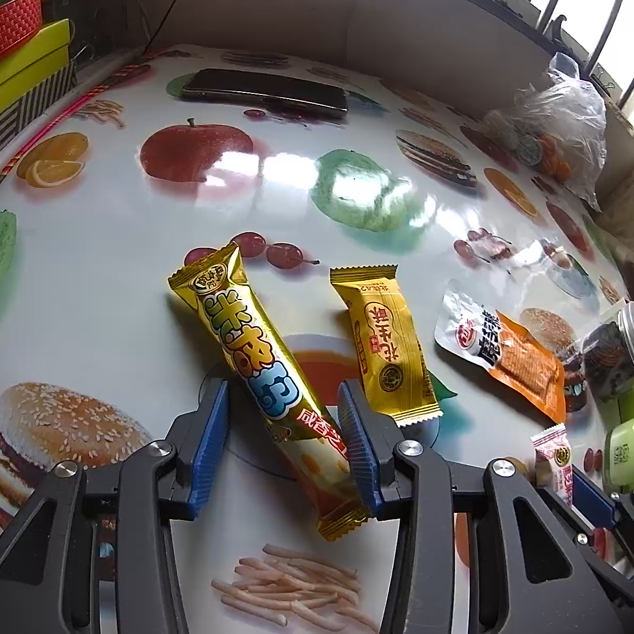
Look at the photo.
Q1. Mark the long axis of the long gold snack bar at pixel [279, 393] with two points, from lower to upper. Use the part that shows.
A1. [360, 524] and [204, 256]

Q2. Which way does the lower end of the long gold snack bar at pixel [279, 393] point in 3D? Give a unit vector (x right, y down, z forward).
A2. x=0.53, y=0.81, z=-0.27

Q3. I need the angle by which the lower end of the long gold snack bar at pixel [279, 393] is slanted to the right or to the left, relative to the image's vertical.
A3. 30° right

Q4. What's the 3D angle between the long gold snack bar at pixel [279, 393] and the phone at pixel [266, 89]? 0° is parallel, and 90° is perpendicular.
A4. 53°

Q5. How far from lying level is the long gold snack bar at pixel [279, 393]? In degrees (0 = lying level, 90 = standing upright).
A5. 1°

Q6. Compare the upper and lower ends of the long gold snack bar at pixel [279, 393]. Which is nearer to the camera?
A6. lower

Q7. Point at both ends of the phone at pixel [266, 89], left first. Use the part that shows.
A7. [183, 82] and [348, 106]

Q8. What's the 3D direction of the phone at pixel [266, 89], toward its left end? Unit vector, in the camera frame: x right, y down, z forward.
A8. x=-0.97, y=-0.17, z=-0.18

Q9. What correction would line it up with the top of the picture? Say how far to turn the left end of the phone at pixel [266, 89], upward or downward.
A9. turn it 8° down

